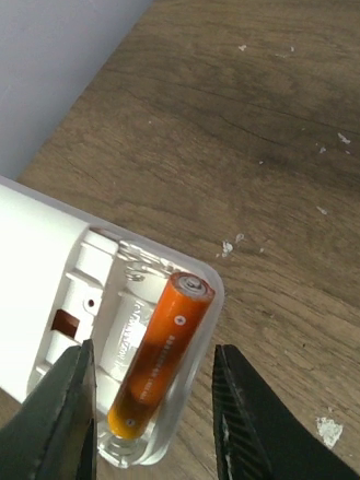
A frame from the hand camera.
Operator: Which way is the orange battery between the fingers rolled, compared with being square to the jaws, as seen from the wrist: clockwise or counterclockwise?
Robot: CW.
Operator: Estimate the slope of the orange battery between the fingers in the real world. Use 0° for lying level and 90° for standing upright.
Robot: 22 degrees.
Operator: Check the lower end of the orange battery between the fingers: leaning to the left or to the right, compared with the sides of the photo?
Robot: Left.
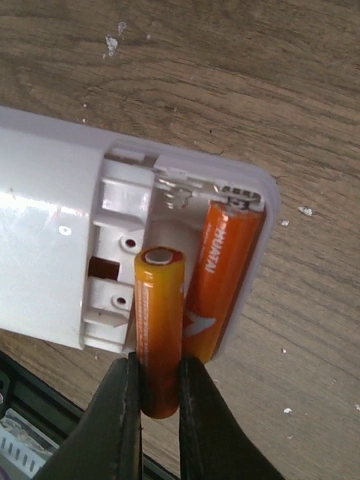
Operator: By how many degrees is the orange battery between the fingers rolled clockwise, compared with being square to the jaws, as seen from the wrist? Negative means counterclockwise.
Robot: 1
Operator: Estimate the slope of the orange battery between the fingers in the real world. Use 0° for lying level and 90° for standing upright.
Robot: 13 degrees.
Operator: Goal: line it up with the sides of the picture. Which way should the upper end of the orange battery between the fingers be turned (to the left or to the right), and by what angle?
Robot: 0 degrees.
